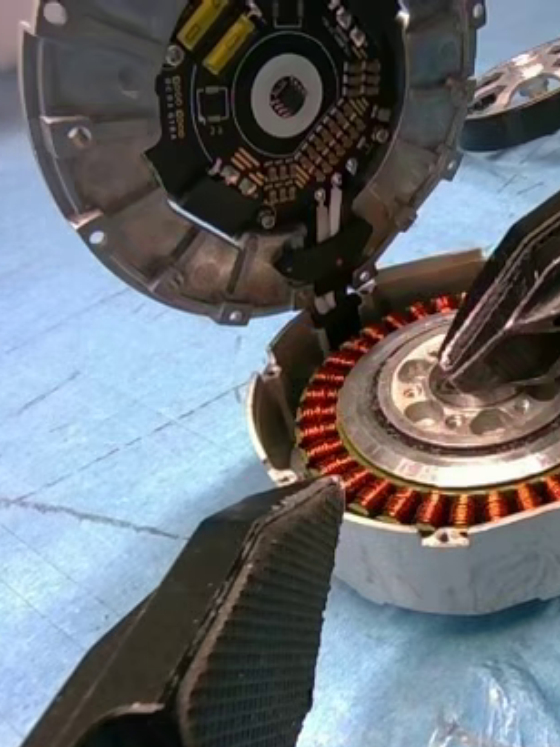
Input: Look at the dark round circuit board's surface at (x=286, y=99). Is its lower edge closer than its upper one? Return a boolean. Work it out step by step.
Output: Normal (right, down, forward): (0.54, 0.52, -0.66)
Result: false
